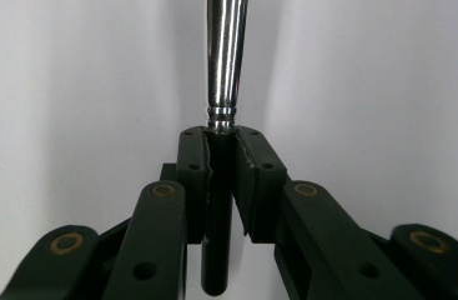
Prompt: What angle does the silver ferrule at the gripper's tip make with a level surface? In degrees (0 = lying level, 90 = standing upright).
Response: 21°

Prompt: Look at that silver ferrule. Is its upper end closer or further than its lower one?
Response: closer

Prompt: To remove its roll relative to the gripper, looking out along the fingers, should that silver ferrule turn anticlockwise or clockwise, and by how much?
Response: turn it 1° anticlockwise

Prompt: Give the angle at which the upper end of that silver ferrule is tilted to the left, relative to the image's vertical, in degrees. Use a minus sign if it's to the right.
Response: -3

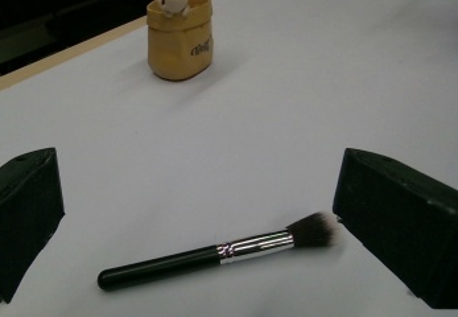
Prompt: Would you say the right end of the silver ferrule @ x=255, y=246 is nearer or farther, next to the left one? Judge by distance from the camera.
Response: farther

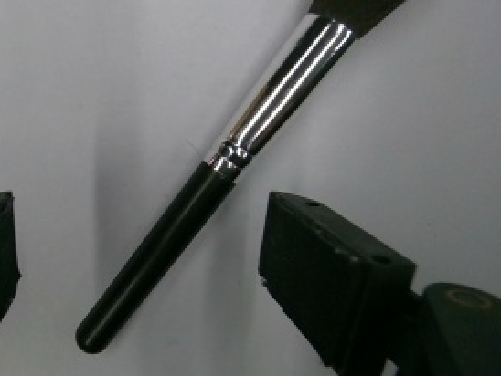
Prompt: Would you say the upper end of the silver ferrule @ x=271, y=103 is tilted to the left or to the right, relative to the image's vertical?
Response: right

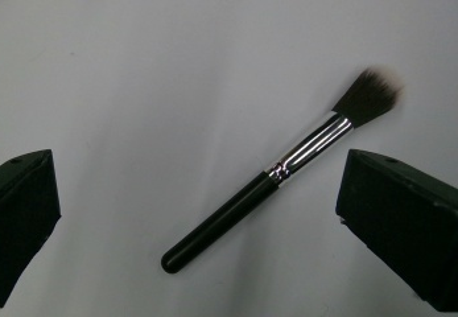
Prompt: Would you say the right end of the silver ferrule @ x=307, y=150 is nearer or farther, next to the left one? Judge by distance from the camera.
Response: farther

